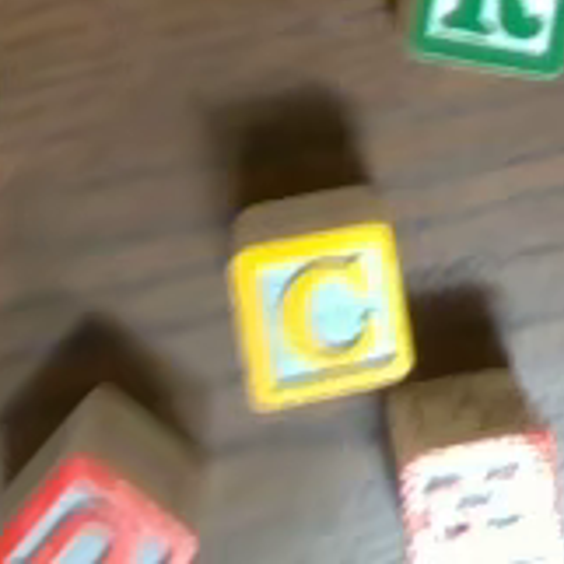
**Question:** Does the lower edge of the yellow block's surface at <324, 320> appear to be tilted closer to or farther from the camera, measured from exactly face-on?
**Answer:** farther

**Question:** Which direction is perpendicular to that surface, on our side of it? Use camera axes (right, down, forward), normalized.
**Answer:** [-0.01, 0.34, -0.94]

